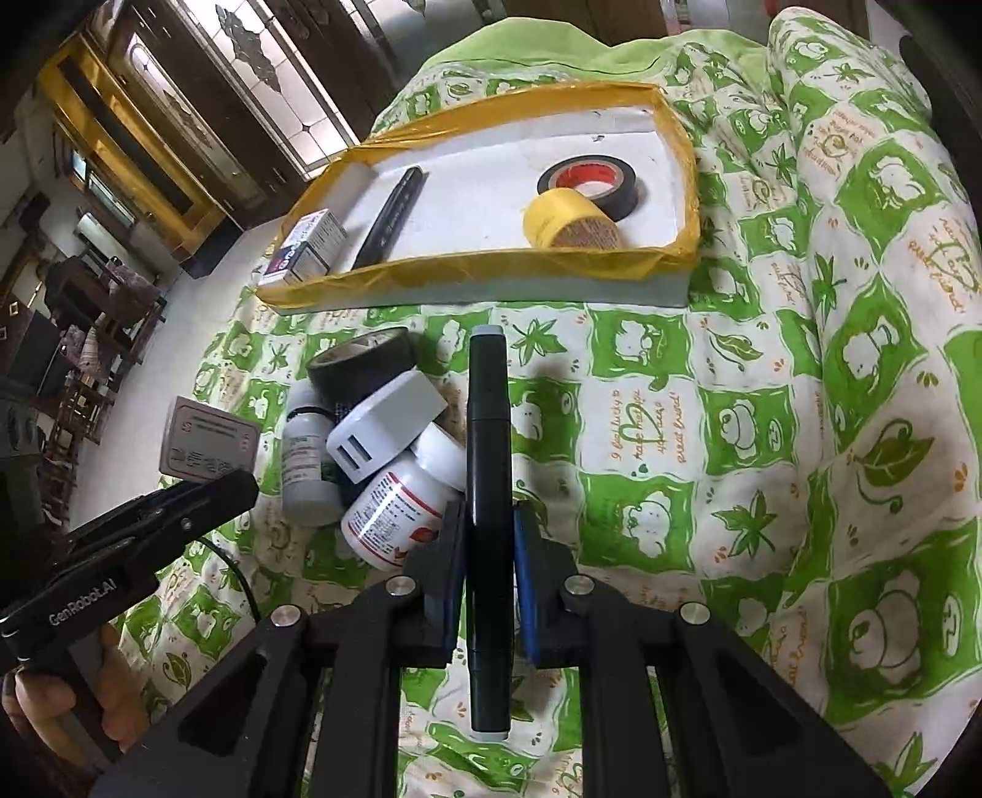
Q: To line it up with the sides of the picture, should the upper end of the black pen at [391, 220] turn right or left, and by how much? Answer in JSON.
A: {"turn": "left", "degrees": 29}
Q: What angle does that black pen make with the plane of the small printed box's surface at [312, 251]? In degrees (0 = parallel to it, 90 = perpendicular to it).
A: 1°
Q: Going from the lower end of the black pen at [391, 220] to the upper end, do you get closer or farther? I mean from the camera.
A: farther
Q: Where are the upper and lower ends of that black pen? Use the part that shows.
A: [422, 168] and [363, 273]
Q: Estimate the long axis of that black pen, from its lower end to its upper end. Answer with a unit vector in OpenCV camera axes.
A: [0.20, -0.90, 0.38]
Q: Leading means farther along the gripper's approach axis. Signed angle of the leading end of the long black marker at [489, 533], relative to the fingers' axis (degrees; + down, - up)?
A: -58
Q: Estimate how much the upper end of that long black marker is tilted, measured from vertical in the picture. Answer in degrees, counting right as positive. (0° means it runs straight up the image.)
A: -1
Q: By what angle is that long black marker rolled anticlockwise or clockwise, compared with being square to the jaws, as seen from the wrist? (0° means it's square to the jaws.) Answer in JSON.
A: {"direction": "anticlockwise", "degrees": 1}
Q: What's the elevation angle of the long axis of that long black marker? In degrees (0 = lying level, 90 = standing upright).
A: 6°
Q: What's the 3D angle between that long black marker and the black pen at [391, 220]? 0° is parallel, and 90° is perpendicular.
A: 13°
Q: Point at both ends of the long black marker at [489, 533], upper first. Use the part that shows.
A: [486, 325] and [493, 737]
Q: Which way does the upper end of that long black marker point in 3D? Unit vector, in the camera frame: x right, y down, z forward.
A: [-0.02, -0.94, 0.34]
